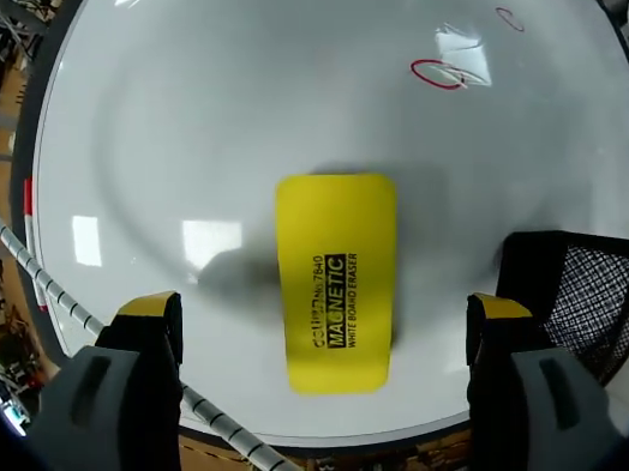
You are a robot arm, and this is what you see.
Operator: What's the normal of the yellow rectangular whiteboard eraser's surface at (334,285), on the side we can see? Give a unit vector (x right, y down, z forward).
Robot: [-0.03, 0.15, -0.99]
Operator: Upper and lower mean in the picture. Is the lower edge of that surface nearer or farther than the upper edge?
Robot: Farther.
